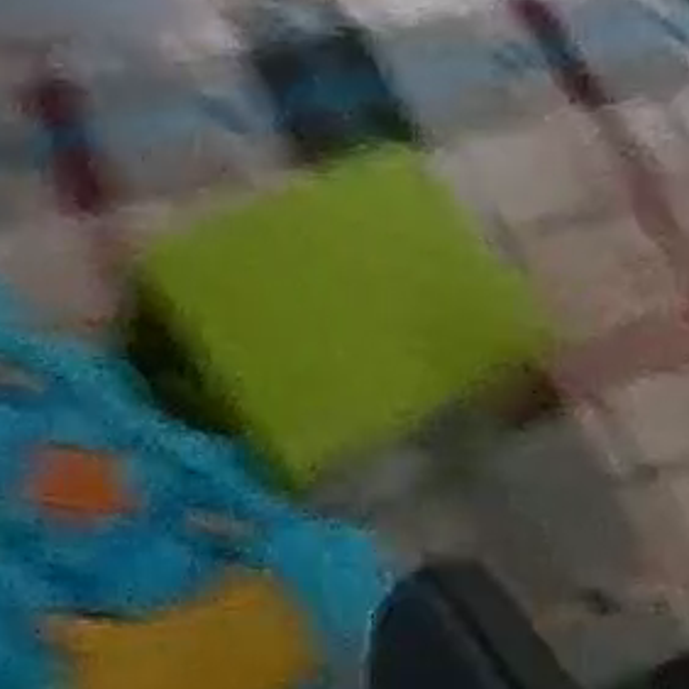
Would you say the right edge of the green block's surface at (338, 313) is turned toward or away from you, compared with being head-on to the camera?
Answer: away
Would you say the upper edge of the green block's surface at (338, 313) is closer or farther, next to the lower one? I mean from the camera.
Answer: farther
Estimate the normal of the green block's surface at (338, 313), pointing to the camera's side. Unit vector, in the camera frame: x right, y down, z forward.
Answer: [0.29, -0.54, -0.79]
